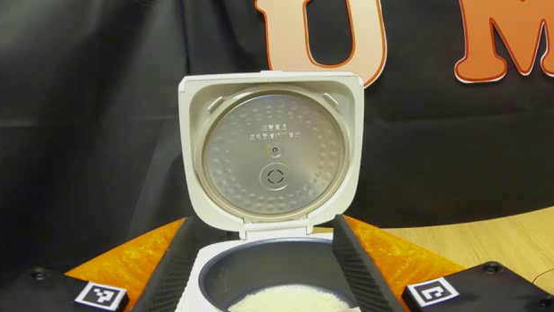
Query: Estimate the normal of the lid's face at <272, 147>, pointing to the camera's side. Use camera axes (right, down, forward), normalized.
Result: (0.07, 0.35, -0.93)
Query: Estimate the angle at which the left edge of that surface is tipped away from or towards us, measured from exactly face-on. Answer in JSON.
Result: {"direction": "towards", "degrees": 3}
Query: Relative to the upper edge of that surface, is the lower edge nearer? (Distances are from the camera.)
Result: no
